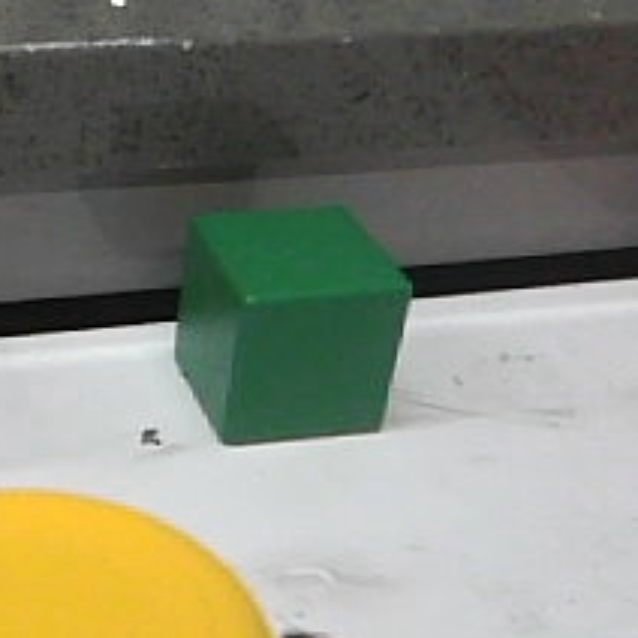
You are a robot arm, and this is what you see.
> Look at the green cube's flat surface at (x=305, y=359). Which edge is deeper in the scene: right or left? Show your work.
Normal (right, down, forward): (0.33, 0.50, -0.80)
Result: right
